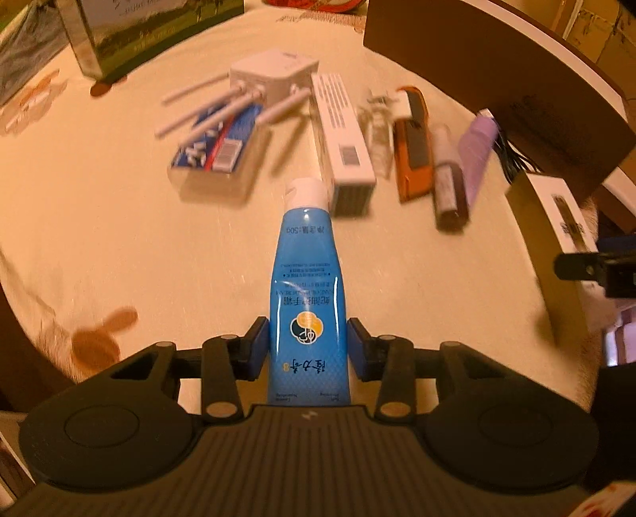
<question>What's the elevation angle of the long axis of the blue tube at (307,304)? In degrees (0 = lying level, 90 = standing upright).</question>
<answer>2 deg</answer>
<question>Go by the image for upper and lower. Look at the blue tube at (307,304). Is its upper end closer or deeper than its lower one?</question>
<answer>deeper</answer>
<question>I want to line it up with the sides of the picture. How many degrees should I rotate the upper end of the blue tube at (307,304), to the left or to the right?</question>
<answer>0 deg</answer>
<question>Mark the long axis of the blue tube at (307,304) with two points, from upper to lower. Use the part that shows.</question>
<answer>(307,202) and (307,406)</answer>
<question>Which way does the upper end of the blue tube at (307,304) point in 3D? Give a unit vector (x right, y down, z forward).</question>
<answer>(-0.02, -0.89, 0.45)</answer>
